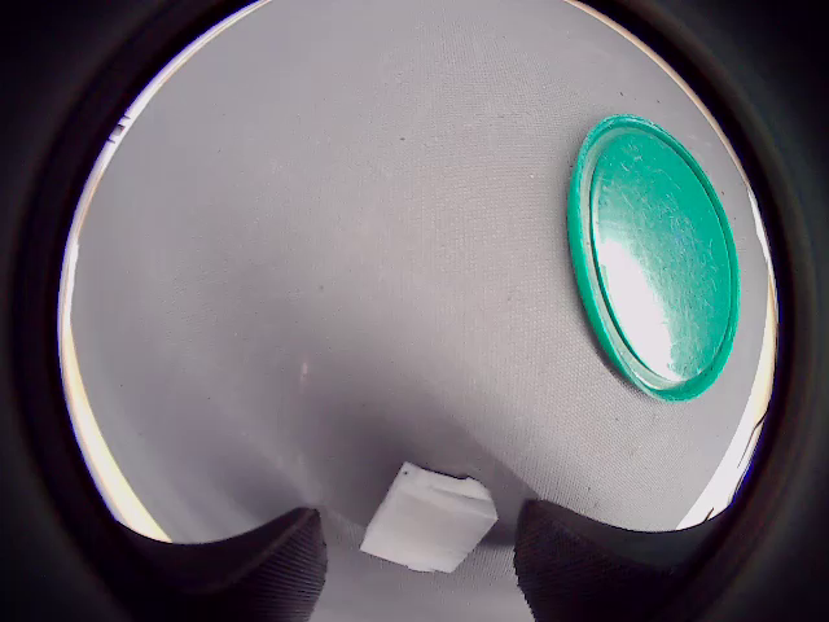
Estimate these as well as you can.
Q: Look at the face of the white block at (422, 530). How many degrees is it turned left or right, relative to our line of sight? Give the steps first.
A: Normal (right, down, forward): x=-0.09, y=-0.04, z=-1.00
Result: 4° left
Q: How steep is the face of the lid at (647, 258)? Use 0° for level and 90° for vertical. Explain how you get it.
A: Normal (right, down, forward): x=-0.04, y=0.01, z=-1.00
Up: x=-0.05, y=0.00, z=-1.00
Result: 1°
